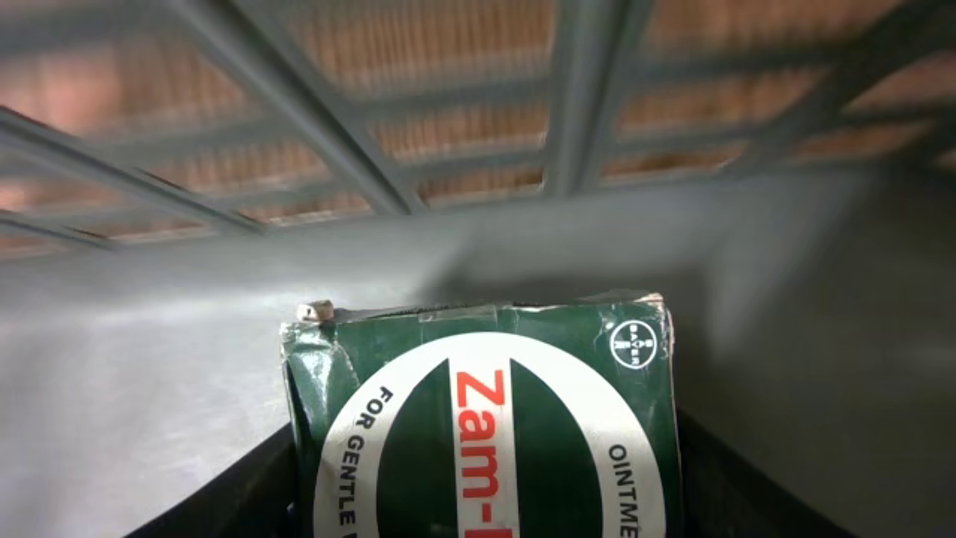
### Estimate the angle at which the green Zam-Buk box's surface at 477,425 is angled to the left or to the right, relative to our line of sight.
to the left by 5°

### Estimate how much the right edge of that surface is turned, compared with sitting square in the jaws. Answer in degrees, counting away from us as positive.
-4

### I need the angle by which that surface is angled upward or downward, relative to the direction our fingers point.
upward by 28°

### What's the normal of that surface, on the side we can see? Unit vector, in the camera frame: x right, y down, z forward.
[-0.08, -0.04, -1.00]

